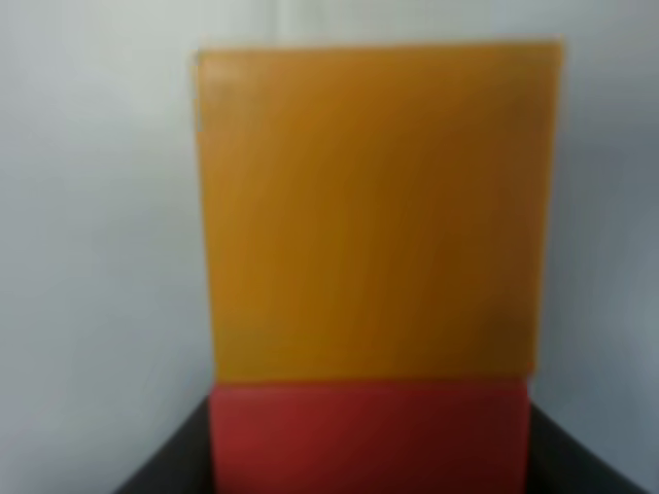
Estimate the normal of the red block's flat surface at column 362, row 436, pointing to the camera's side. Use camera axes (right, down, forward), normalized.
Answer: (-0.02, 0.18, -0.98)
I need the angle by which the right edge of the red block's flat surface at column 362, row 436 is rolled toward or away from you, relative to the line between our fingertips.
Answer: Toward by 3 deg.
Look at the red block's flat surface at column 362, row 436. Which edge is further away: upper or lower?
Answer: Lower.
